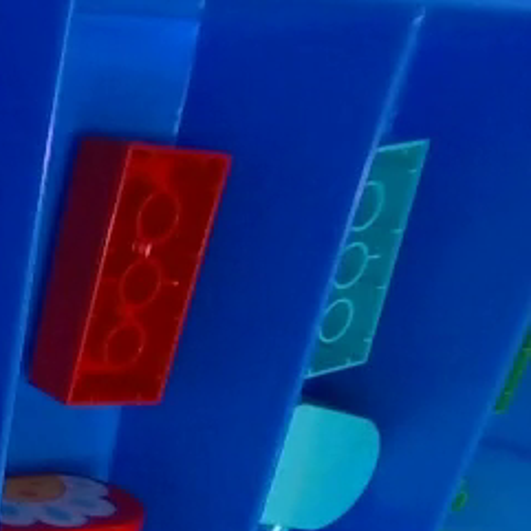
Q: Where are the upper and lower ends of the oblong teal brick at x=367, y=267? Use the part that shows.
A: x=403, y=140 and x=334, y=382
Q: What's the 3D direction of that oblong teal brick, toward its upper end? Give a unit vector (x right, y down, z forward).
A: (0.15, -0.97, -0.21)
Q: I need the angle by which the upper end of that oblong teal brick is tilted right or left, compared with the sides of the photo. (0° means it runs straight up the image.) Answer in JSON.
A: {"direction": "right", "degrees": 16}
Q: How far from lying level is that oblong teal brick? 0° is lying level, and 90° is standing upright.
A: 0°.
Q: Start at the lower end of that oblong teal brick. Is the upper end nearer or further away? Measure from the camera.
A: Nearer.
